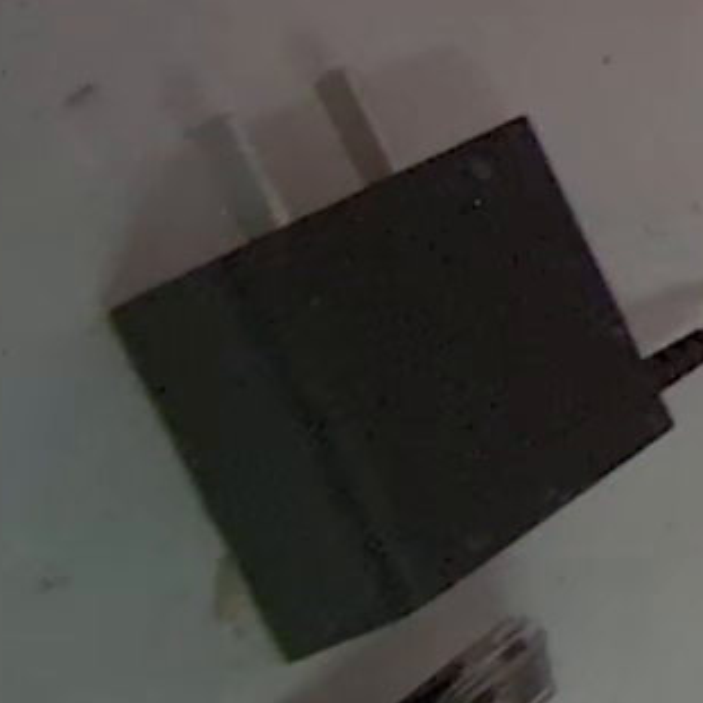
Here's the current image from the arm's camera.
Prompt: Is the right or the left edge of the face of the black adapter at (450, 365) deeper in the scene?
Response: the right edge

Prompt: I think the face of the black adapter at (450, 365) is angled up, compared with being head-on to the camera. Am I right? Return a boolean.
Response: true

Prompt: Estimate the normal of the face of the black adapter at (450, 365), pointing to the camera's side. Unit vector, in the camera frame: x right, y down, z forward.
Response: [0.41, -0.17, -0.90]

